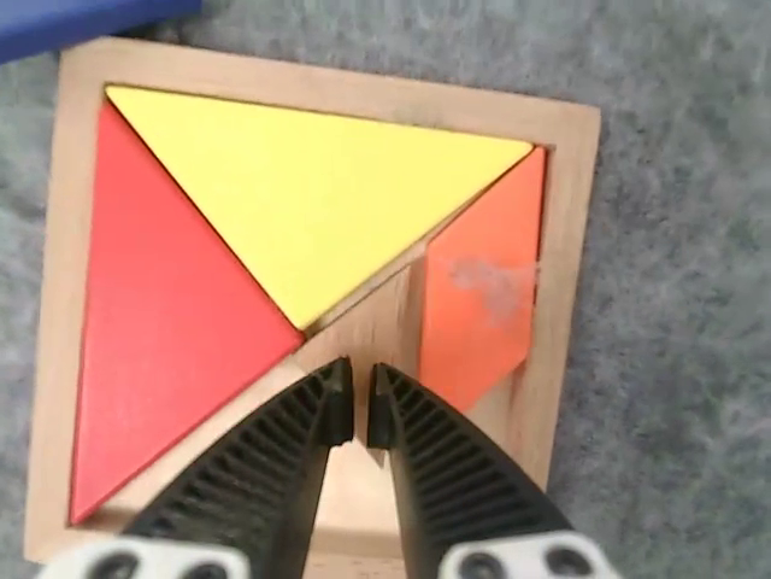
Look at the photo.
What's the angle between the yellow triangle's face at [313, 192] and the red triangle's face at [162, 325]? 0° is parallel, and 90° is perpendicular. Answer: 2 deg
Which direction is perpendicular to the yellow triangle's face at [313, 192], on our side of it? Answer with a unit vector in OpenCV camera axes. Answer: (0.05, 0.08, -1.00)
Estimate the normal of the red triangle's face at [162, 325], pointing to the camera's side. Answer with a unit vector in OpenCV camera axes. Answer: (0.02, 0.08, -1.00)
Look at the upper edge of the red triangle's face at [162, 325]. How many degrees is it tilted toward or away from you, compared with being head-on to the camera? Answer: 9 deg toward
